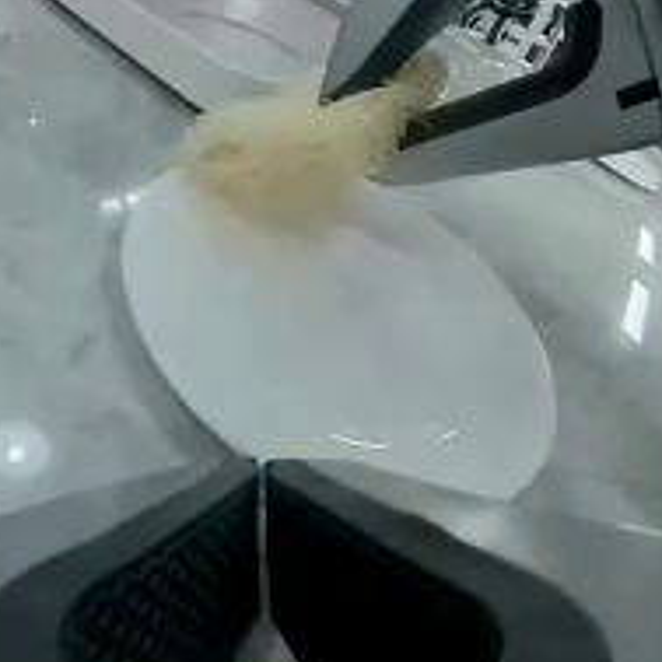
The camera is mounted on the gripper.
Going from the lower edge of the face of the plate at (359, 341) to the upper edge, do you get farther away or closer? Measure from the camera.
farther away

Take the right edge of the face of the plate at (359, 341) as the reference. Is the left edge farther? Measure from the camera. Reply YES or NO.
NO

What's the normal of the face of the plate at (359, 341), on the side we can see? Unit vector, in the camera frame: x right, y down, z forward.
[0.41, -0.64, -0.65]

